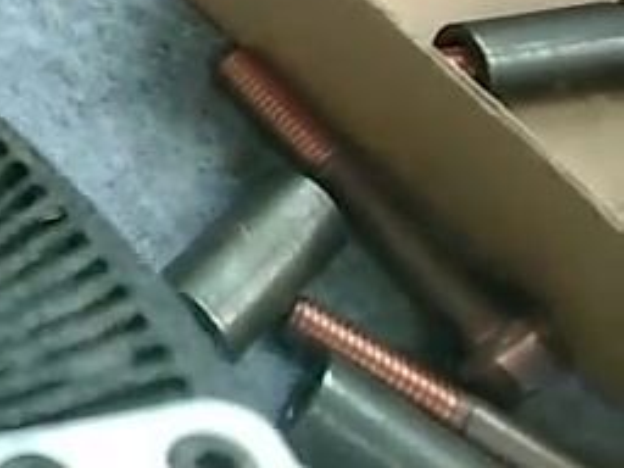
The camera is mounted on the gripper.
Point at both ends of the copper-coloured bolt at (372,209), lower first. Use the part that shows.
(539,388) and (227,55)
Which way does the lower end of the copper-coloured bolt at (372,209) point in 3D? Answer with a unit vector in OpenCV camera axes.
[0.64, 0.75, -0.18]
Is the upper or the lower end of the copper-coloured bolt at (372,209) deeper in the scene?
upper
